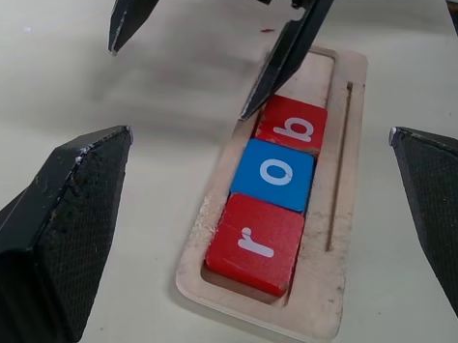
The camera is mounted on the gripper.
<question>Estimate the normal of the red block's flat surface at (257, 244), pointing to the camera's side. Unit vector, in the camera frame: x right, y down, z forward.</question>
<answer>[0.09, -0.57, -0.82]</answer>
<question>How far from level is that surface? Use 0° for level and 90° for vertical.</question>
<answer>1°</answer>
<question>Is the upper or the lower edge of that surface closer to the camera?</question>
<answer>the lower edge</answer>
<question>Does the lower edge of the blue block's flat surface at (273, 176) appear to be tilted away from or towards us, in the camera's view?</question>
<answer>towards us</answer>
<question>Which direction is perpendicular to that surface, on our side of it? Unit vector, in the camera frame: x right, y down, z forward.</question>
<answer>[0.09, -0.60, -0.80]</answer>
